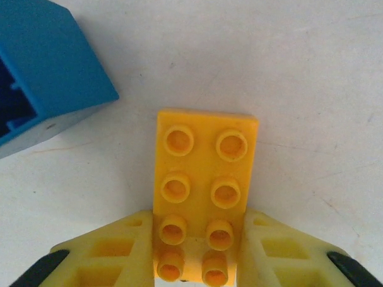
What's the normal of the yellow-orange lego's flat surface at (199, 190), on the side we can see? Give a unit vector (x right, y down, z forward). (-0.07, 0.28, -0.96)
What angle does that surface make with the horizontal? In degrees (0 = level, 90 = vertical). 1 degree
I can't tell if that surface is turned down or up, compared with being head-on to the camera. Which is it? down
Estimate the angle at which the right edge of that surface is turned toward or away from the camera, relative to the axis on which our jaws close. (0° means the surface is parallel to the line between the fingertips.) toward by 3 degrees
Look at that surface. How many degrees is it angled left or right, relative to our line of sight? left by 3 degrees
